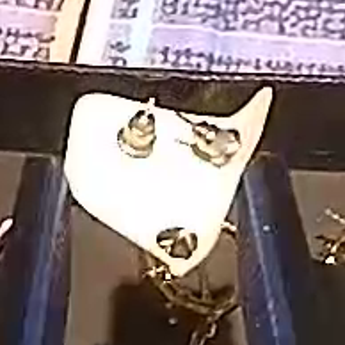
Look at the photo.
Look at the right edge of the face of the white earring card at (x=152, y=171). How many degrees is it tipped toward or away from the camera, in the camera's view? 1 degree away
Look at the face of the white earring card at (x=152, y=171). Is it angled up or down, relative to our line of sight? Up
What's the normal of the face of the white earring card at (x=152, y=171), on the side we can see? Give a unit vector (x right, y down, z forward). x=0.03, y=-0.33, z=-0.94
